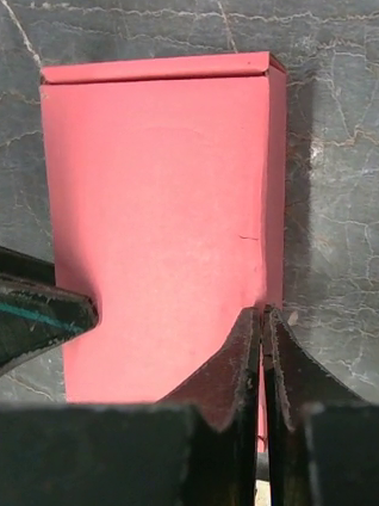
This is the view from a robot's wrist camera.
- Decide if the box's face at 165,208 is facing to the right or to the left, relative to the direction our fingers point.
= Left.
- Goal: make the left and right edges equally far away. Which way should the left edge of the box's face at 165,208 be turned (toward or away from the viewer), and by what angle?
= Turn it toward the viewer by 29 deg.
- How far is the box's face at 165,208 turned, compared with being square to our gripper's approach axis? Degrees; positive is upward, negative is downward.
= 39
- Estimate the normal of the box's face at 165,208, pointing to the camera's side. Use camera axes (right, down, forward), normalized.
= x=-0.44, y=0.18, z=-0.88
